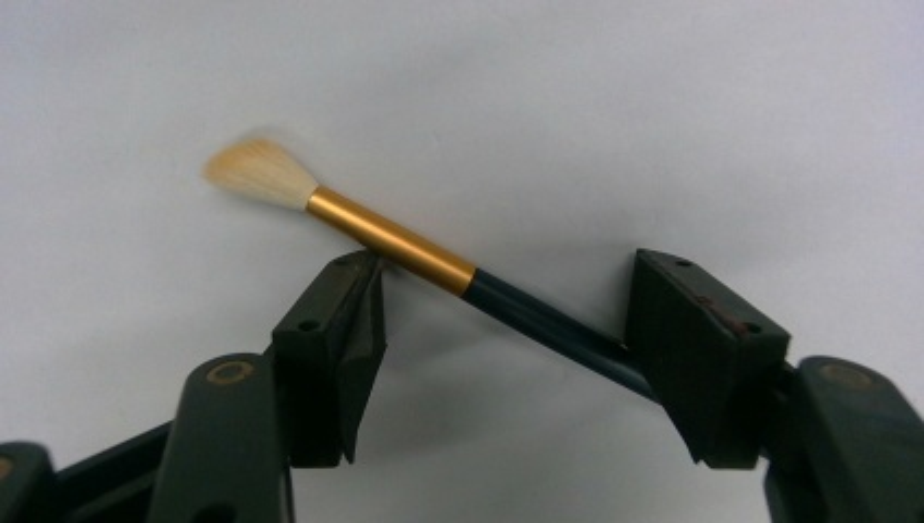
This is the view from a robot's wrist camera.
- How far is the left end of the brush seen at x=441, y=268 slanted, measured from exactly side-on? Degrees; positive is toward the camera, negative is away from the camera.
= 6
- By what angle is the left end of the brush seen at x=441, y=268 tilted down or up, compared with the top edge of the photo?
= 28° up
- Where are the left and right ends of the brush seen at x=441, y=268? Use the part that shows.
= x=216, y=147 and x=659, y=384
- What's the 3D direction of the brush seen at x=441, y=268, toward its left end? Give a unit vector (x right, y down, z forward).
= x=-0.87, y=-0.47, z=-0.11
